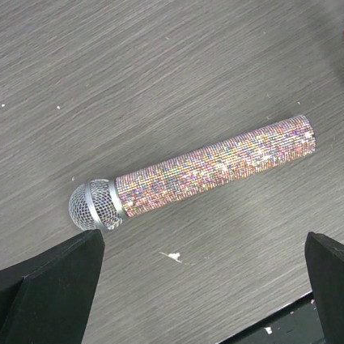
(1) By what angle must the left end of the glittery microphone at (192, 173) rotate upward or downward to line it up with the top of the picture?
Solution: Turn it up by 20°
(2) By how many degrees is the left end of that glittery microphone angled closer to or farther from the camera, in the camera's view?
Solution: 0°
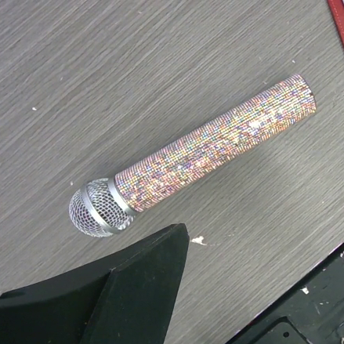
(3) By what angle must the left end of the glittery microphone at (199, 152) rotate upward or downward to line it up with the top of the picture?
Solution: Turn it up by 30°
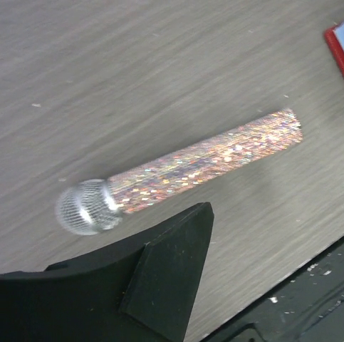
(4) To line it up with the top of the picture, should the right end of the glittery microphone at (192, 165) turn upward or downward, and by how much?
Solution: Turn it down by 23°
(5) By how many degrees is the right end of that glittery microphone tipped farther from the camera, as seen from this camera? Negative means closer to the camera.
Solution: -4
